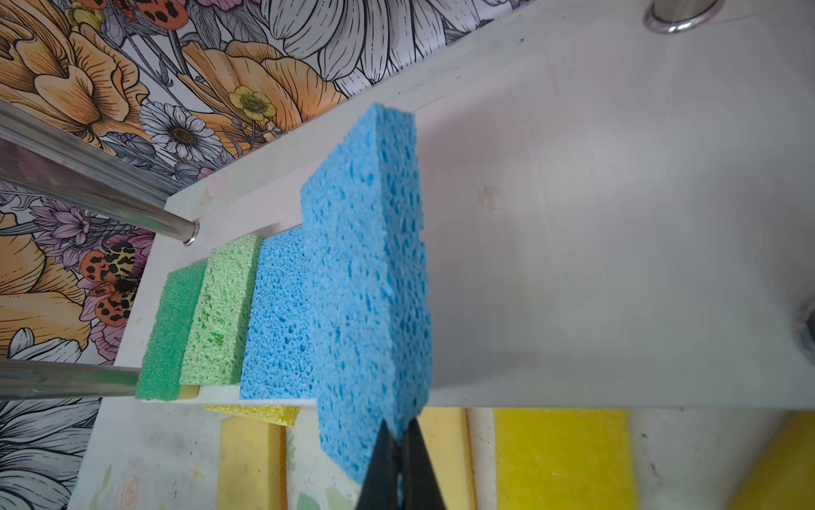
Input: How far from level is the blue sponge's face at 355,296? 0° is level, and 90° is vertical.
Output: 26°.
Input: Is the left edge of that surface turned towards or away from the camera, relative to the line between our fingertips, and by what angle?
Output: Away by 49°.
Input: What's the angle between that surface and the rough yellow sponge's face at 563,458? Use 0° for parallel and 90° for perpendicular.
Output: 25°.
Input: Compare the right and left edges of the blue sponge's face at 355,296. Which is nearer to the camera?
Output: Right.
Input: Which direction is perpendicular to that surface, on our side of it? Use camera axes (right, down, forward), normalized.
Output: x=-0.72, y=-0.02, z=-0.69
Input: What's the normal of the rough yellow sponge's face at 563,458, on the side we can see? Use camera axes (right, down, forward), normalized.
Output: x=-0.45, y=-0.34, z=-0.83
